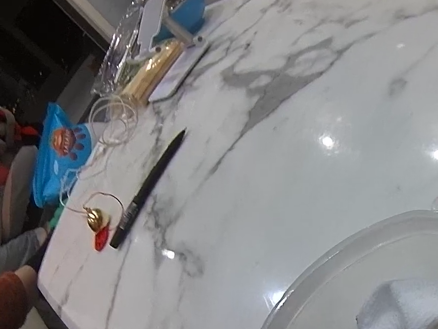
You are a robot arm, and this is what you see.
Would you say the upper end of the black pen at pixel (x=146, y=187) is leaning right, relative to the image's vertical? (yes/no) yes
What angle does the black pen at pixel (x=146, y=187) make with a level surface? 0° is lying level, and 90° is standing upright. 3°
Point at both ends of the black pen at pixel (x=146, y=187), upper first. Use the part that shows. (x=185, y=129) and (x=113, y=247)
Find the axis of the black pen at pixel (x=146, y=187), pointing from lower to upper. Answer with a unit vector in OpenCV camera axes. [0.55, -0.80, 0.24]
